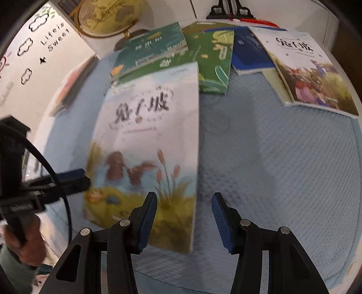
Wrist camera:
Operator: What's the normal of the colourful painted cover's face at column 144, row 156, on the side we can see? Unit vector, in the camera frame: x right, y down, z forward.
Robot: x=-0.29, y=-0.32, z=-0.90
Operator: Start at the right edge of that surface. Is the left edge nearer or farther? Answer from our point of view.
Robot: Farther
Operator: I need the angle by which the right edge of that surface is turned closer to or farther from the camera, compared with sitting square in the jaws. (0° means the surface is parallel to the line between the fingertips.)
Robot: Closer by 16°
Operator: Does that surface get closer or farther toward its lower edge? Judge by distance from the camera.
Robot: Closer
